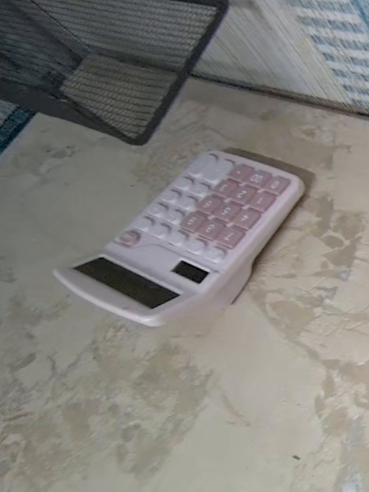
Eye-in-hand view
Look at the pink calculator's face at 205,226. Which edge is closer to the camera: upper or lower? Lower
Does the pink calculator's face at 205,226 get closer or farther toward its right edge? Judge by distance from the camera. Closer
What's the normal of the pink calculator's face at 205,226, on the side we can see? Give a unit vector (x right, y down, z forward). (-0.64, -0.57, -0.51)
